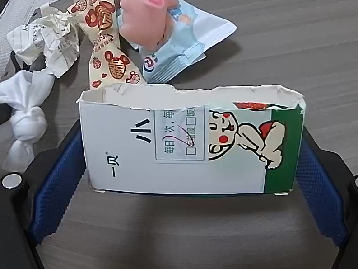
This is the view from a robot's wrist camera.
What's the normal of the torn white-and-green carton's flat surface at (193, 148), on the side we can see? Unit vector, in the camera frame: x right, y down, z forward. (-0.09, 0.32, -0.94)
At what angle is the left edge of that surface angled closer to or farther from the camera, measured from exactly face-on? 2 degrees farther
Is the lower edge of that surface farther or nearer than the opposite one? farther
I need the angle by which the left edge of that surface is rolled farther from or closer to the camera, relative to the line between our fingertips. 3 degrees farther
